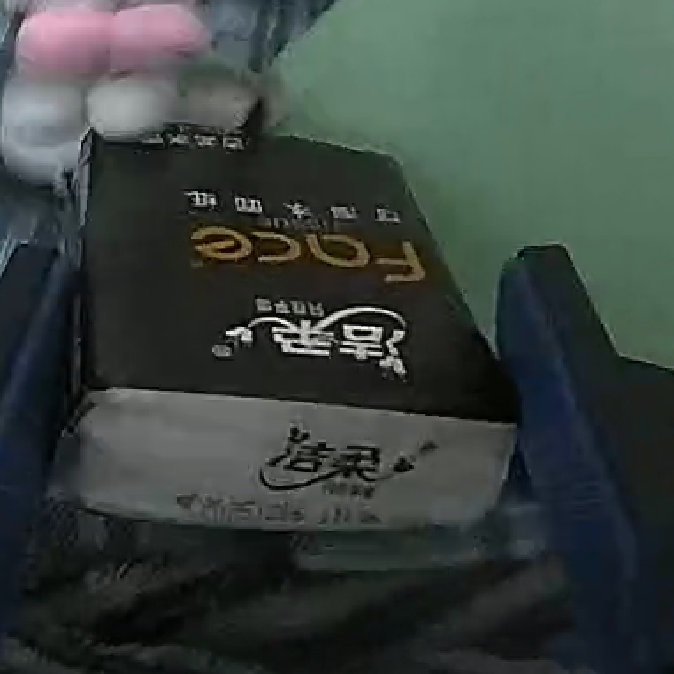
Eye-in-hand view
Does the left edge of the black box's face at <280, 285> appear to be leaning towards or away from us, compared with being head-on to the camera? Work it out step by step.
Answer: Normal (right, down, forward): [0.17, -0.78, -0.61]
Result: towards us
